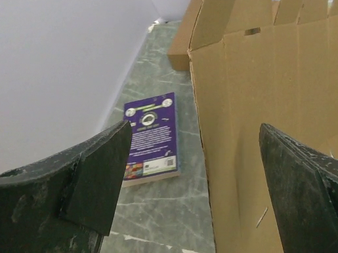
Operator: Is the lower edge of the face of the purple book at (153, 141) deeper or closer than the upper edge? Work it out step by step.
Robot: Normal (right, down, forward): [-0.36, -0.51, -0.78]
Result: closer
